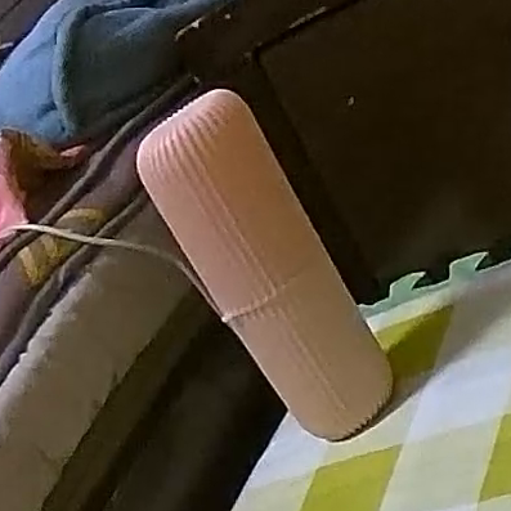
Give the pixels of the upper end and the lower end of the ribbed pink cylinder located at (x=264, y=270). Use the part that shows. (x=175, y=112) and (x=363, y=427)
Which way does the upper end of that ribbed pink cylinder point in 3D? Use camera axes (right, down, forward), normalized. [-0.52, -0.80, -0.30]
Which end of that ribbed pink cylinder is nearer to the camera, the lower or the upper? Upper
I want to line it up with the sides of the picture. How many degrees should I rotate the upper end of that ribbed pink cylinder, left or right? Turn it right by 31°
